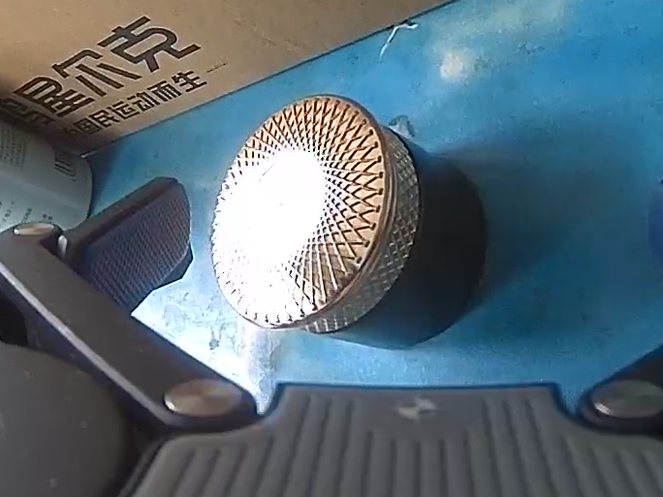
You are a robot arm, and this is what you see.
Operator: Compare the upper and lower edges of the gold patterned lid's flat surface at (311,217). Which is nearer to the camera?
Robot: Lower
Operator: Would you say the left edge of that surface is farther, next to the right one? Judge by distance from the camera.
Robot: Yes
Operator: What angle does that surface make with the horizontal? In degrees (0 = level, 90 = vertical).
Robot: 7 deg
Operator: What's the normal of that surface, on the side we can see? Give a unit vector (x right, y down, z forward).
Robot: x=-0.58, y=-0.20, z=-0.79
